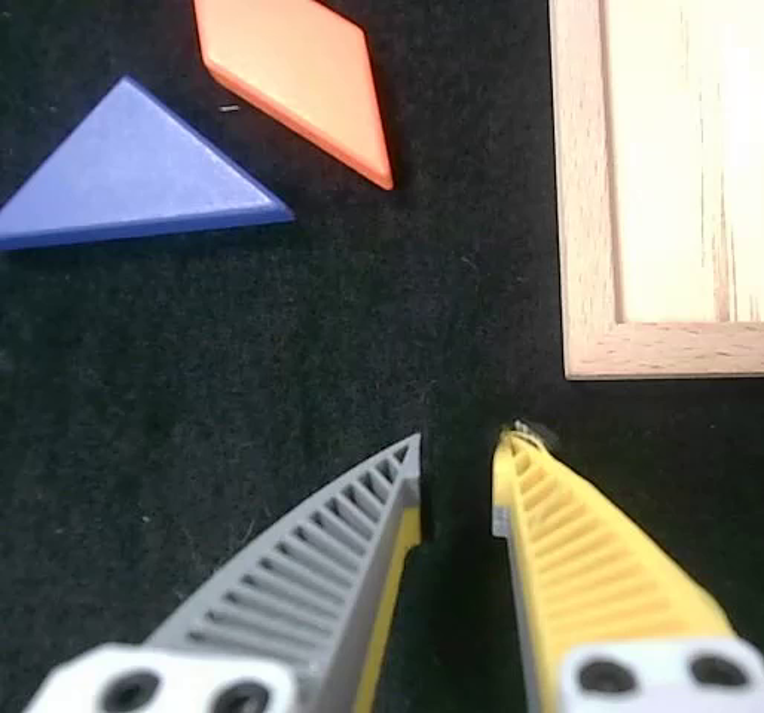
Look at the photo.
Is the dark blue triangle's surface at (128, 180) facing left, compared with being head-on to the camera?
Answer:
yes
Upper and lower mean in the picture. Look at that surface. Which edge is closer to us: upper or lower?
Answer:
lower
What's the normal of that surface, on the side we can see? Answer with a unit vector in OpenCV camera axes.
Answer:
(-0.16, -0.09, -0.98)
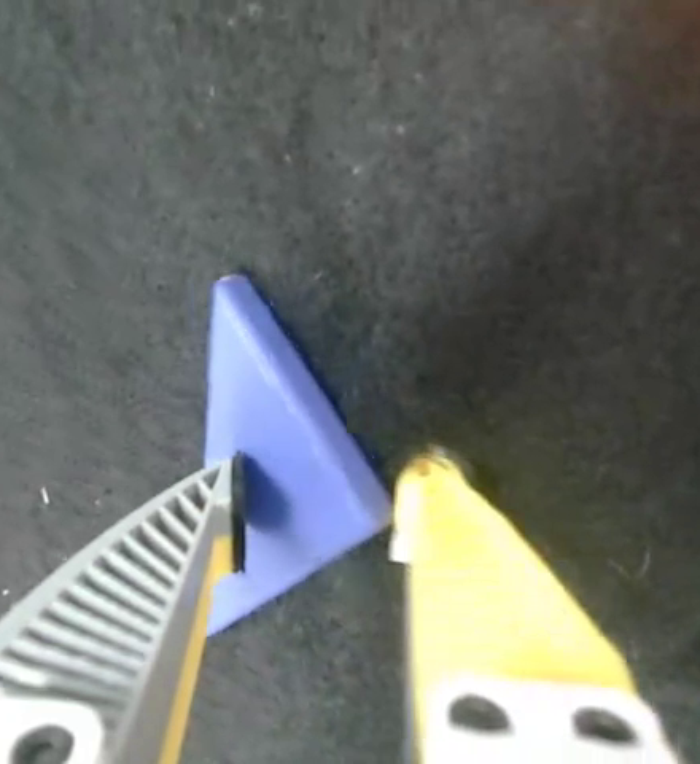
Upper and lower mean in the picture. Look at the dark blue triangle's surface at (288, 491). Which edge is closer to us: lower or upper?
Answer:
upper
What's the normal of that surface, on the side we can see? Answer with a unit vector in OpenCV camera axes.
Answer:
(-0.37, 0.27, -0.89)
